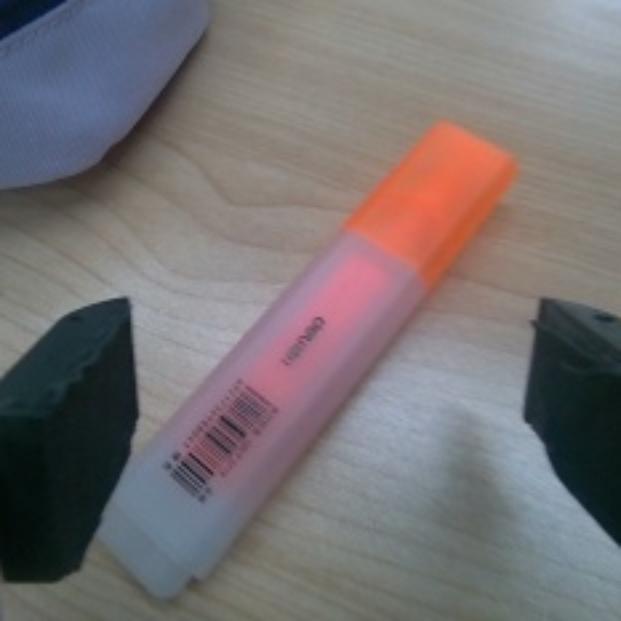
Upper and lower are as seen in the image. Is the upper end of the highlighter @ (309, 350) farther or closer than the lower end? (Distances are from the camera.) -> farther
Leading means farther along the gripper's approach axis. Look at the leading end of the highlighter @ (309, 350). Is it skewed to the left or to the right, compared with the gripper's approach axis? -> right
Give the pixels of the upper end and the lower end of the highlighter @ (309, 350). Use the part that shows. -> (487, 138) and (125, 569)
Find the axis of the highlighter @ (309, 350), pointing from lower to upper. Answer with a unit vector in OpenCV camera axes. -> [0.62, -0.72, 0.31]
